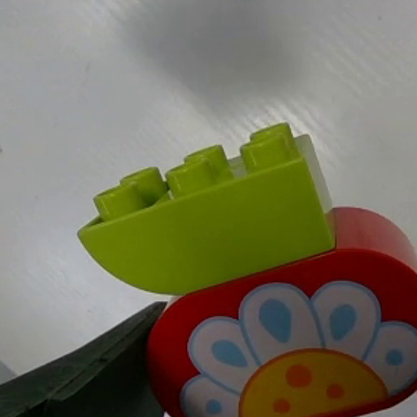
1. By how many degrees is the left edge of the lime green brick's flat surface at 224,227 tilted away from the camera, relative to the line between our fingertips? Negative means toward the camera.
0
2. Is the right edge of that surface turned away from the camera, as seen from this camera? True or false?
false
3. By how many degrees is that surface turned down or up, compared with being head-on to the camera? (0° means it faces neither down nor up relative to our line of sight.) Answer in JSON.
{"direction": "down", "degrees": 17}
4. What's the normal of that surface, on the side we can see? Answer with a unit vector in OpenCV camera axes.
[-0.18, 0.26, -0.95]
